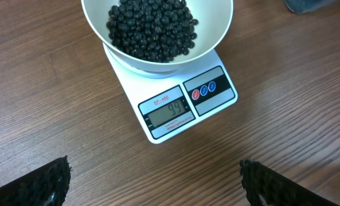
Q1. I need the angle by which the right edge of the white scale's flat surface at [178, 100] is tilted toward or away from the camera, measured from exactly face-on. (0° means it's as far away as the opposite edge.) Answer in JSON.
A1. {"direction": "away", "degrees": 15}

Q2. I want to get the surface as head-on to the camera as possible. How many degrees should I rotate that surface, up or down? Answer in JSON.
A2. {"turn": "down", "degrees": 7}

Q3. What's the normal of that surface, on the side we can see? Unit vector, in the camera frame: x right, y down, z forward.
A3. (0.21, -0.10, -0.97)

